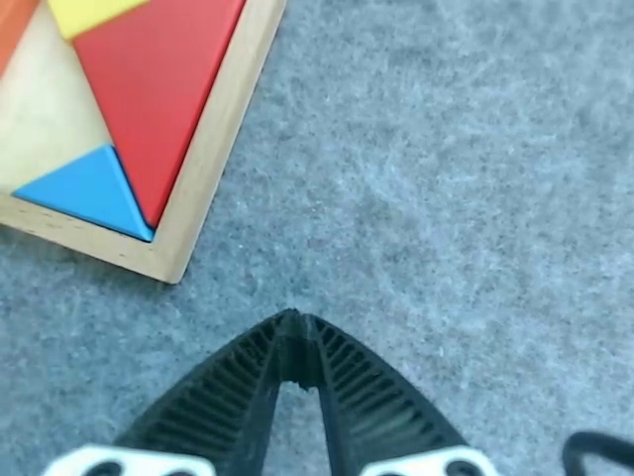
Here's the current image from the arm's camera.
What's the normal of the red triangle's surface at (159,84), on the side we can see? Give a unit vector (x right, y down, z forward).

[-0.06, -0.14, -0.99]

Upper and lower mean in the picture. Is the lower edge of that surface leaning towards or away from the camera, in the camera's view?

towards

